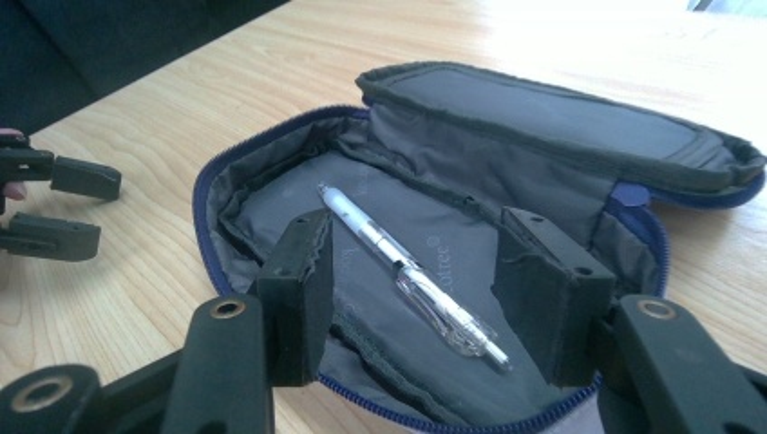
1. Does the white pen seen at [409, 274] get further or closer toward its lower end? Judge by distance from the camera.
Closer
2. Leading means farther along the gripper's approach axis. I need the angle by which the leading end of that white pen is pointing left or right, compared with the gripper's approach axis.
Left by 36°
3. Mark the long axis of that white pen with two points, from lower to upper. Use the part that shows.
[504, 374] and [322, 182]
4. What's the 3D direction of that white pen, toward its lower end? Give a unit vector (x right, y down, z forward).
x=0.56, y=0.54, z=-0.62
